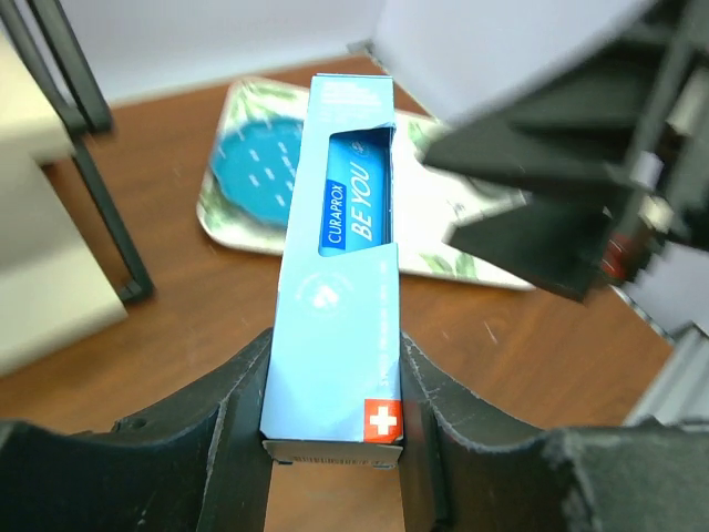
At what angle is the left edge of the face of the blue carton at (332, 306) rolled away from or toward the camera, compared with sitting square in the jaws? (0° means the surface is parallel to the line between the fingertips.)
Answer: Toward the camera by 1°
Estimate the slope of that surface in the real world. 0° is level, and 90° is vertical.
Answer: 13°
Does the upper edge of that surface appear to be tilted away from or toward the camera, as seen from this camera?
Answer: Away from the camera
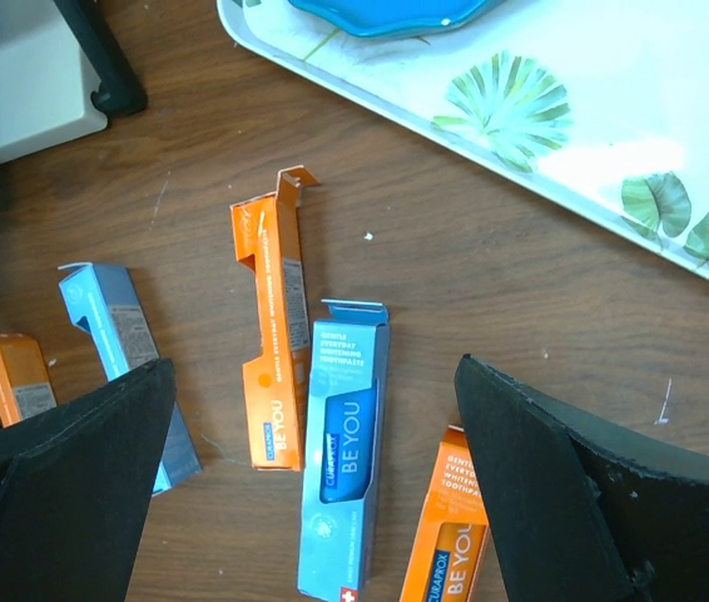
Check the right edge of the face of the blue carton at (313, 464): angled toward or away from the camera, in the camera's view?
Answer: Toward the camera
